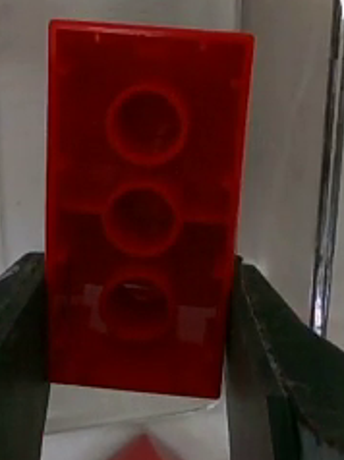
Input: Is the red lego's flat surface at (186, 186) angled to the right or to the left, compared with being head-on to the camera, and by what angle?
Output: 2° to the left
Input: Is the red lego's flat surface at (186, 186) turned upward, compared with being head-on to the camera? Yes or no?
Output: no
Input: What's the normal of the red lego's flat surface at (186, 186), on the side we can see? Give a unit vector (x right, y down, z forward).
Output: [-0.04, 0.29, -0.95]
